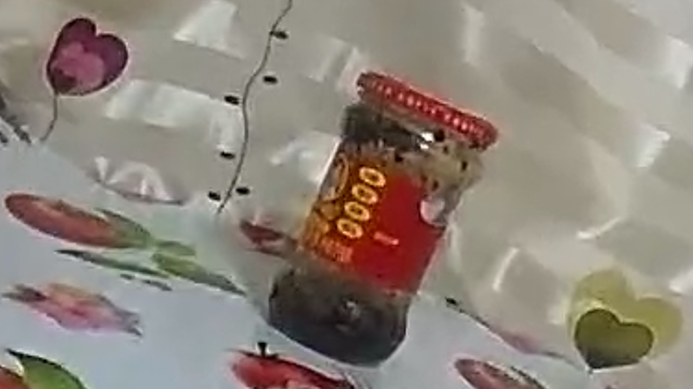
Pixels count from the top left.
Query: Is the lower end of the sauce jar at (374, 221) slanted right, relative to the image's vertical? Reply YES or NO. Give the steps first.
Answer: Ends: lower (320, 353); upper (427, 91)
Result: NO
